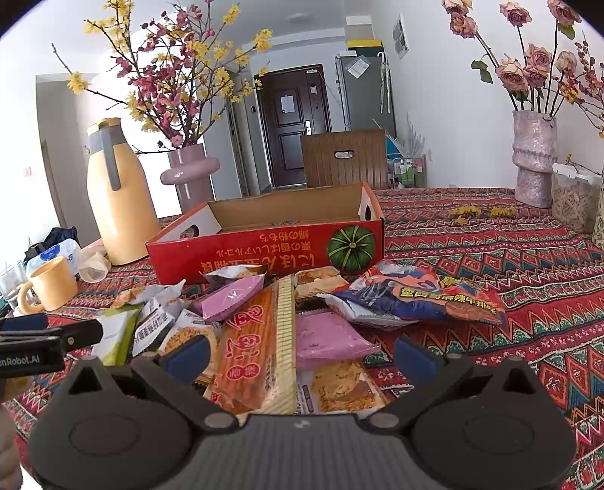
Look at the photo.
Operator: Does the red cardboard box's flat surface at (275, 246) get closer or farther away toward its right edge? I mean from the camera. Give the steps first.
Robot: Normal (right, down, forward): [-0.10, 0.44, -0.89]
Result: Closer.
